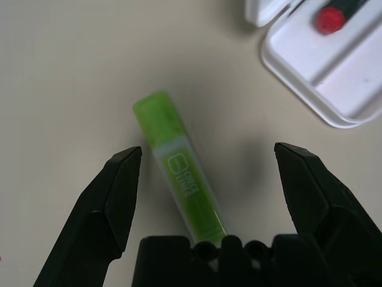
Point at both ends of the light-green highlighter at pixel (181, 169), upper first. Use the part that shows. (150, 94) and (214, 247)
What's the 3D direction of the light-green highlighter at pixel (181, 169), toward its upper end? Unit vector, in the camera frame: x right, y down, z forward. (-0.39, -0.91, 0.15)
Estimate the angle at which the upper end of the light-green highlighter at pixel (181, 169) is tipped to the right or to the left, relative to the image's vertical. To the left by 23°
